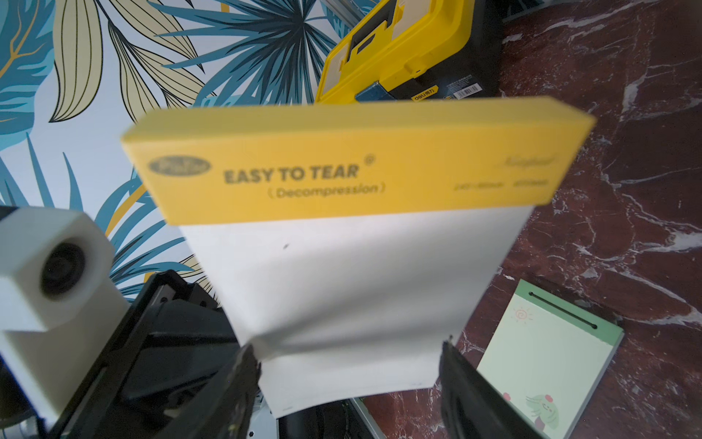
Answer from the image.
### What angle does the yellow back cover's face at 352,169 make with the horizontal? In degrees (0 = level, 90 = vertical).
77 deg

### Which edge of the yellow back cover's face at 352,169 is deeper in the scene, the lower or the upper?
lower

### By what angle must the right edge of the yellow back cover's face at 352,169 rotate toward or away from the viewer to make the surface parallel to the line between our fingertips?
turn it toward the viewer by 4 deg

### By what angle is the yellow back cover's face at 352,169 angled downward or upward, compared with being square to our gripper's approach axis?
down by 11 deg

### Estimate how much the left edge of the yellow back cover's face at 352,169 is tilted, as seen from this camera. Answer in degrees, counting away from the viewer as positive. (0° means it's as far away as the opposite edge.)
-6

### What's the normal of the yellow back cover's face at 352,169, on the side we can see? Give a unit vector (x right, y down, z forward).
[0.09, 0.62, -0.78]

